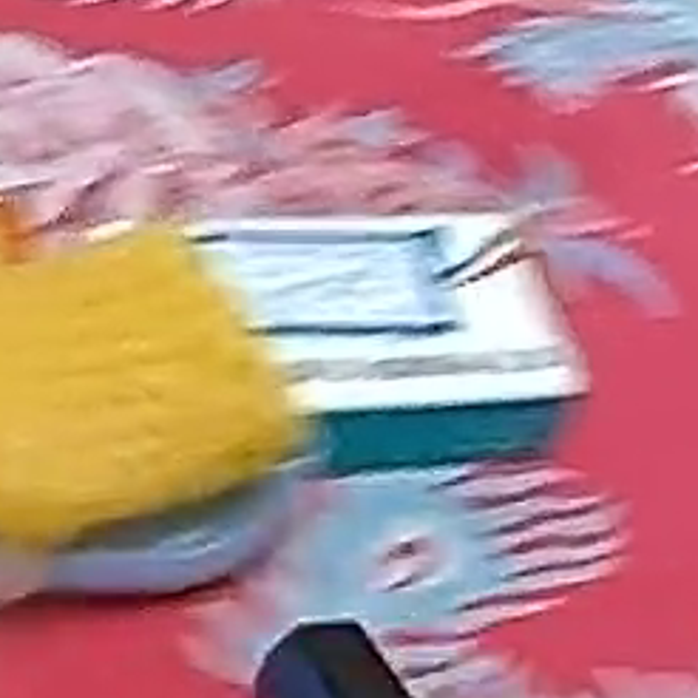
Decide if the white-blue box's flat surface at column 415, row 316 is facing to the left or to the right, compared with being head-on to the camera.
right
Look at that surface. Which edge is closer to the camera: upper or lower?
lower
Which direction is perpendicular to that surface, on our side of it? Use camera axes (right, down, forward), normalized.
(0.25, -0.68, -0.69)
